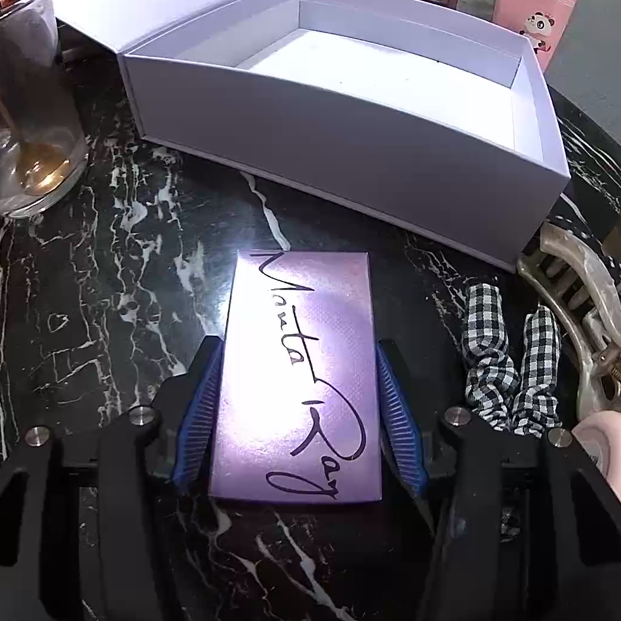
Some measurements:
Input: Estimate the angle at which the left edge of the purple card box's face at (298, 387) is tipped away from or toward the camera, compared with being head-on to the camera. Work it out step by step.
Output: Normal (right, down, forward): x=0.06, y=-0.42, z=-0.91
Result: Toward by 2 degrees
